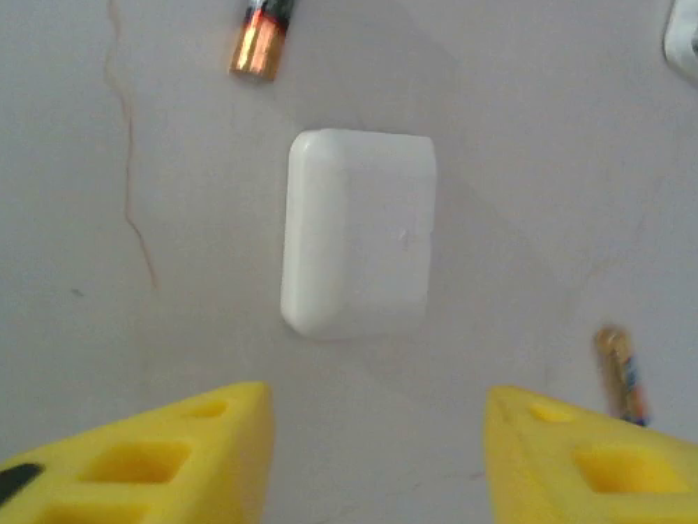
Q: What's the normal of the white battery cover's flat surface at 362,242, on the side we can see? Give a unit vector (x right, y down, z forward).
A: [0.43, 0.21, -0.88]
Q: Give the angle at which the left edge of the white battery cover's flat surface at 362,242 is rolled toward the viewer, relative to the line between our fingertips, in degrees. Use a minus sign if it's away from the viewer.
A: 28
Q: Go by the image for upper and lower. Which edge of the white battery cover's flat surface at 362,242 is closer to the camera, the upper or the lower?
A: the upper edge
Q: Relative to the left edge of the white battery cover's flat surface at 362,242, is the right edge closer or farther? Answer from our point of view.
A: farther
